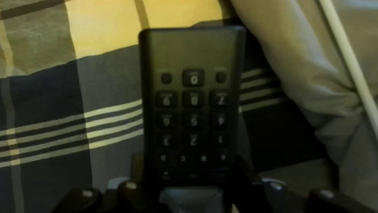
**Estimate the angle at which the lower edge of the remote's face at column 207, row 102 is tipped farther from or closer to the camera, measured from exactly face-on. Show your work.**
Normal (right, down, forward): x=0.15, y=0.09, z=-0.98
Result: Farther from the camera by 5°

